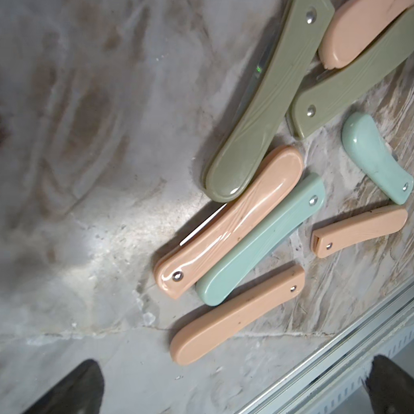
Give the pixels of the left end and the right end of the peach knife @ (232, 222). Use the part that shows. (160, 288) and (302, 156)
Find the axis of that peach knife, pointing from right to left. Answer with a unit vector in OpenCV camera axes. (-0.76, 0.65, -0.05)
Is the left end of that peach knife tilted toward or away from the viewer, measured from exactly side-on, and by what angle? 6° toward
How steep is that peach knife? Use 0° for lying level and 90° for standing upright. 1°
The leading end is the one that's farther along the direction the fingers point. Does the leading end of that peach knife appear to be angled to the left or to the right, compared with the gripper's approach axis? right
